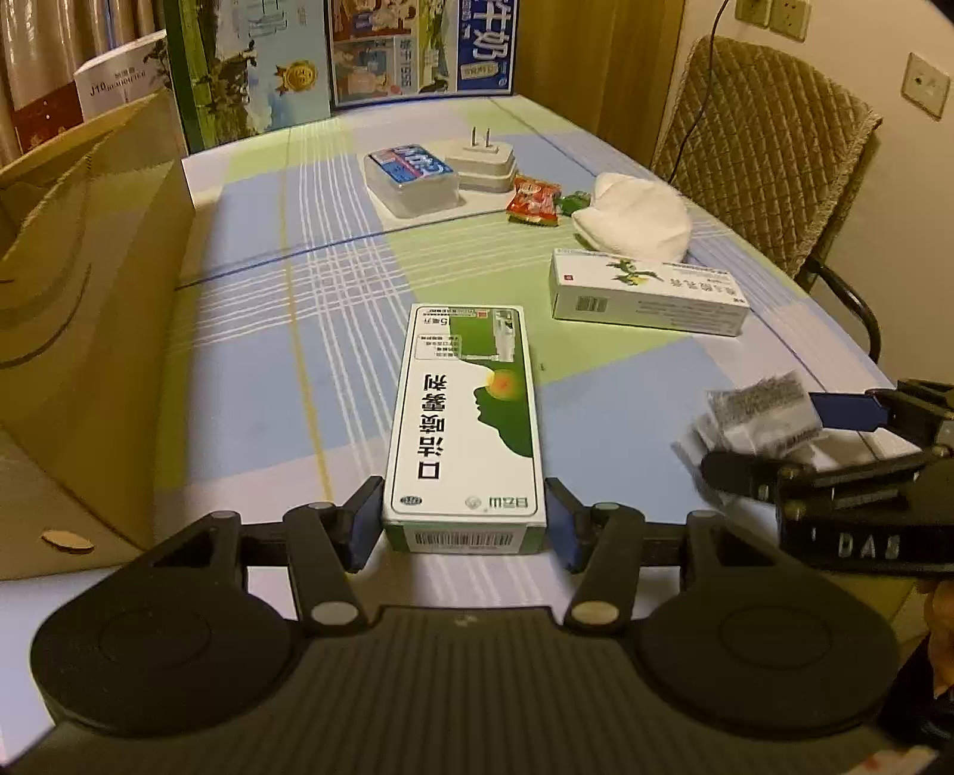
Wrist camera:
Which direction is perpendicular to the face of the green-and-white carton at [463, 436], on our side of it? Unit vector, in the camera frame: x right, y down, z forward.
[0.03, -0.65, -0.76]

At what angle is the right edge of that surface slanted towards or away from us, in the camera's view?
1° away from us

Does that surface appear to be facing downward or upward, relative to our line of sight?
upward

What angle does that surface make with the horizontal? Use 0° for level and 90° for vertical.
2°

